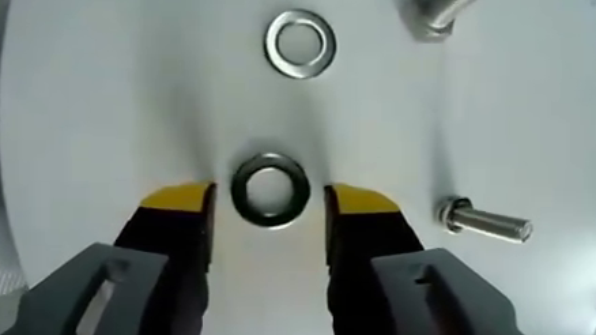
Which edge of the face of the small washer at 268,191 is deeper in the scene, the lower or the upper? Lower.
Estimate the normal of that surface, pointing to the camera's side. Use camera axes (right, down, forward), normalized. (0.11, 0.08, -0.99)
